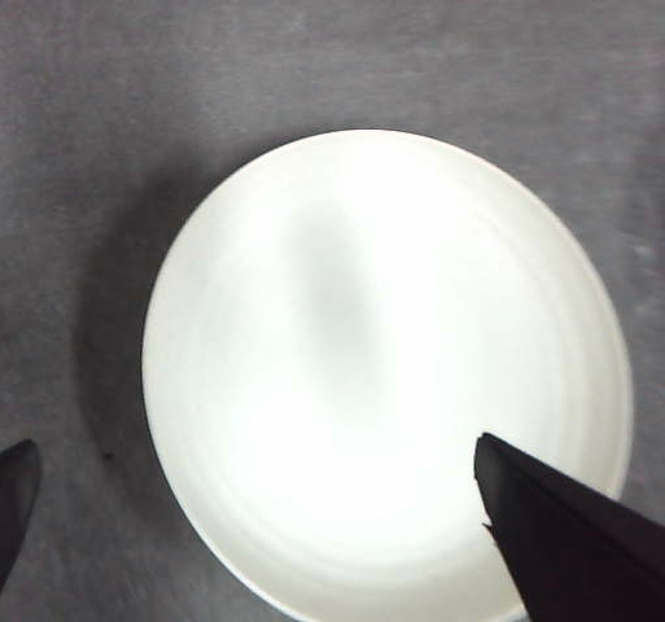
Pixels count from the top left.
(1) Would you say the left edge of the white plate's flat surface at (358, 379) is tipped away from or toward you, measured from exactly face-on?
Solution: toward
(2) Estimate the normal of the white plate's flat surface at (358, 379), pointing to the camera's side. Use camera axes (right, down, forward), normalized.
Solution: [0.26, -0.23, -0.94]
